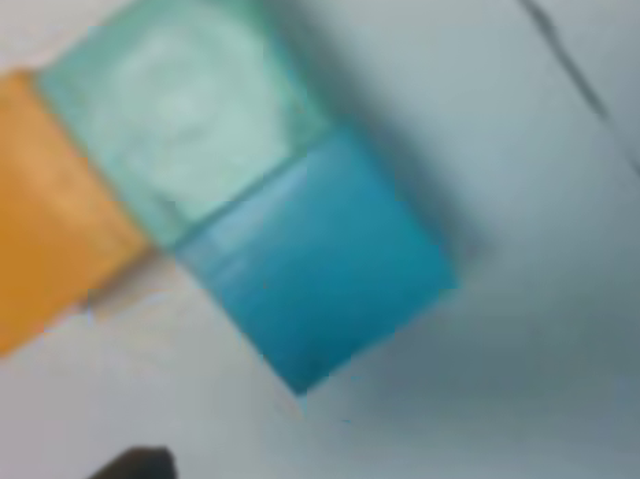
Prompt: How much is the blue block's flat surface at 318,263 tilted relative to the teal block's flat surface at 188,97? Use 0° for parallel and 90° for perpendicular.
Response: 3 deg.

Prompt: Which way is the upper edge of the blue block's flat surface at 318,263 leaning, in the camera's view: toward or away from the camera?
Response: Toward the camera.

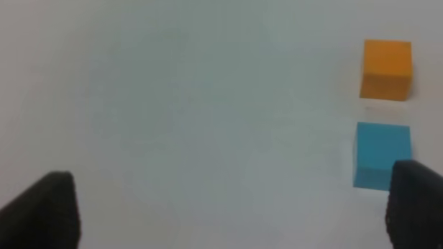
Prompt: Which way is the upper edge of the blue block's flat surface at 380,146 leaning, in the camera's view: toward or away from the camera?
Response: Away from the camera.

